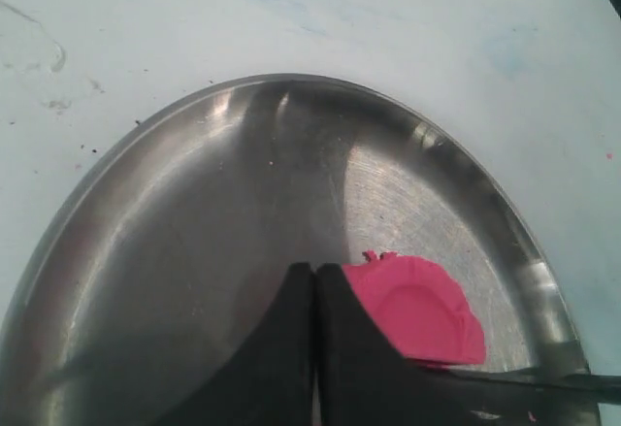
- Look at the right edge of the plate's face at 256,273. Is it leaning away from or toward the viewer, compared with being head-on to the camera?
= away
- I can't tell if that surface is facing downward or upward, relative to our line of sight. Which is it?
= up
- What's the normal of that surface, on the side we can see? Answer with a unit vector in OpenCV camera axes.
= [0.53, -0.31, -0.79]
